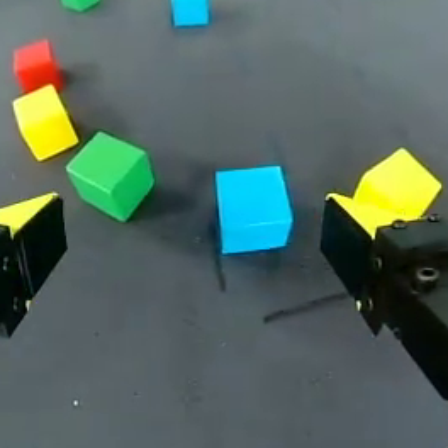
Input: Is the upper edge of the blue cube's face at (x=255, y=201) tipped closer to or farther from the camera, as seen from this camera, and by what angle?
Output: 28° farther
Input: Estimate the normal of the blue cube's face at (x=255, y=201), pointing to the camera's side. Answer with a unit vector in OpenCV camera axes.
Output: (-0.06, -0.42, -0.91)
